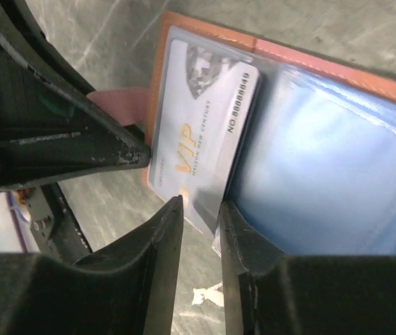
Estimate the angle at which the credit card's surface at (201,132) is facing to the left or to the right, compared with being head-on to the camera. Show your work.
Normal (right, down, forward): (-0.72, 0.21, -0.66)
Result: 46° left.
